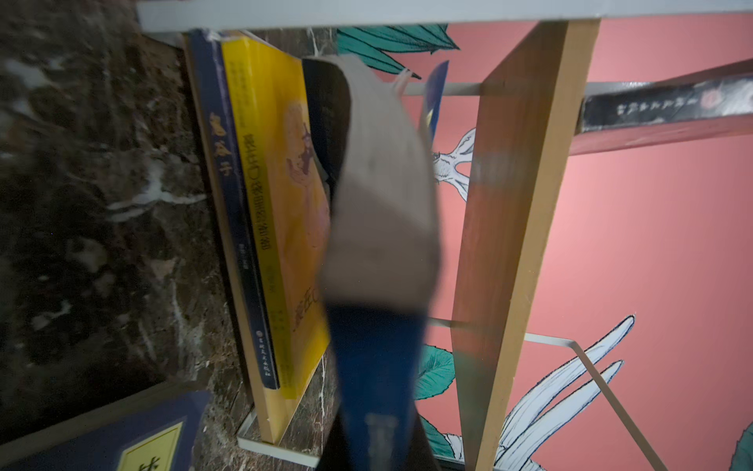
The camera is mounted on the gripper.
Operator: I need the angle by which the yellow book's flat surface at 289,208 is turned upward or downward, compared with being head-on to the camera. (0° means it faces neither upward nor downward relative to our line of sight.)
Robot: 5 degrees down
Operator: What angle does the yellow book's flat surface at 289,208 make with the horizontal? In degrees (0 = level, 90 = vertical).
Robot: 2 degrees
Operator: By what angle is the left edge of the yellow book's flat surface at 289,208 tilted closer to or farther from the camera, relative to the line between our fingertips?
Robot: 76 degrees closer
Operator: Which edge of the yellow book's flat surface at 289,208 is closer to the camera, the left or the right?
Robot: left
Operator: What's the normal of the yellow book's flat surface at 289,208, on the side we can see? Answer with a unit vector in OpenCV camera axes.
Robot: [0.98, 0.08, -0.20]
